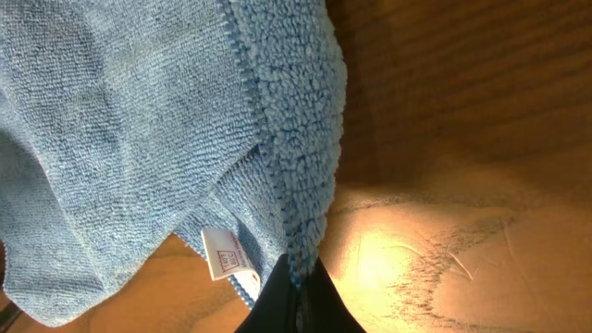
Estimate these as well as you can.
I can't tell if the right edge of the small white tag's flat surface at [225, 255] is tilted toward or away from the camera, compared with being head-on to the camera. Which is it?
away from the camera
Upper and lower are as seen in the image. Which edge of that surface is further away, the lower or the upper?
the upper edge
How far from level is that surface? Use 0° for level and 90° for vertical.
60 deg
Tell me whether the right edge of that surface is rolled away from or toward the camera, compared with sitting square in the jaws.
away from the camera
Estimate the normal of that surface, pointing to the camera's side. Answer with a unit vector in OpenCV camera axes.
[0.38, -0.45, -0.81]
